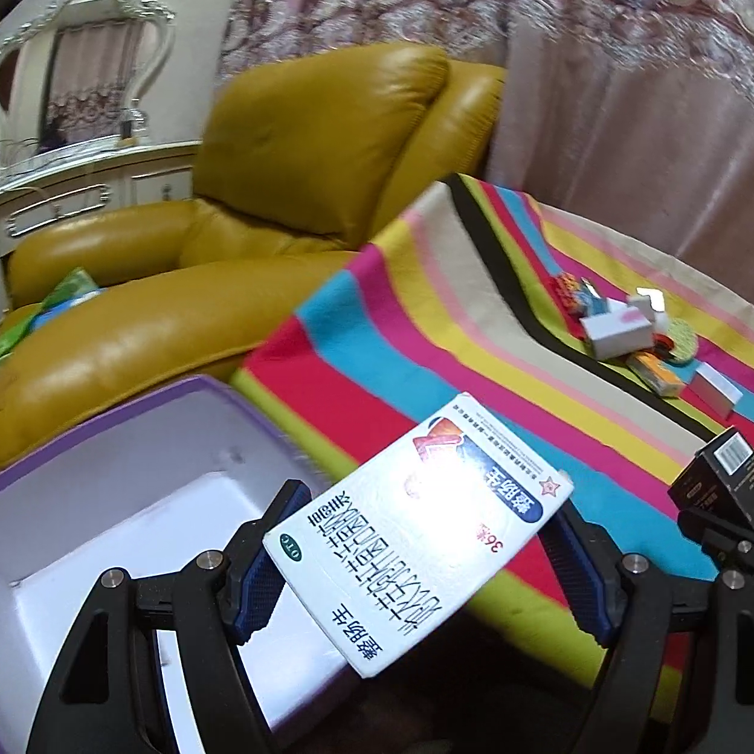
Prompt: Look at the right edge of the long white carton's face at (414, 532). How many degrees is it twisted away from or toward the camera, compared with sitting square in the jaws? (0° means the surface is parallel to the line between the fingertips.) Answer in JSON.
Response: {"direction": "none", "degrees": 0}

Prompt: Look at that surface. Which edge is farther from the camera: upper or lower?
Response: The upper edge

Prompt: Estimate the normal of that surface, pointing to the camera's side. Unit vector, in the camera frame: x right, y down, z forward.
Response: [-0.09, -0.63, -0.78]

